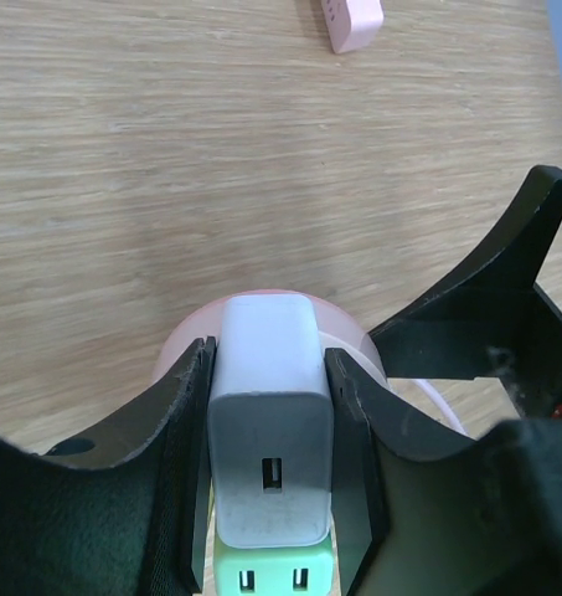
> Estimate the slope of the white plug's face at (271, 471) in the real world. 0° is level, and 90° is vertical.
37°
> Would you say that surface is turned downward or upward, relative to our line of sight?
Down
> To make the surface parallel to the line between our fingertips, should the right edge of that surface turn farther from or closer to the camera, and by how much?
Turn it closer to the camera by 2°
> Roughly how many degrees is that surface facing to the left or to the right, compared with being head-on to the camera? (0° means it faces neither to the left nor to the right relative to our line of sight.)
Right by 2°
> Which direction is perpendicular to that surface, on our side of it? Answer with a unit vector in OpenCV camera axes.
x=0.04, y=0.33, z=-0.94
